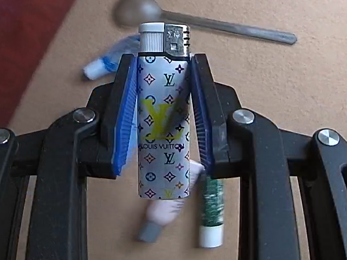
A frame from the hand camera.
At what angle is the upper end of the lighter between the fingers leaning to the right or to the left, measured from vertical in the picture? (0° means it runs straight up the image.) left by 1 degree
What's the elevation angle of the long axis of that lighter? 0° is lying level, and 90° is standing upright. 15 degrees
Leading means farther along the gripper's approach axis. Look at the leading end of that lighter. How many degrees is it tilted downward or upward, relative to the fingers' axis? up by 58 degrees
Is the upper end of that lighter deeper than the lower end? no
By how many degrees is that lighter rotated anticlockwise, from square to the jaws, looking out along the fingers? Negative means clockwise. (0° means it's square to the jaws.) 1
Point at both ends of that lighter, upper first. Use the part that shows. [162, 22] and [164, 199]
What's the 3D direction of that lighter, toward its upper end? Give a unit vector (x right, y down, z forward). x=-0.01, y=-0.98, z=-0.20
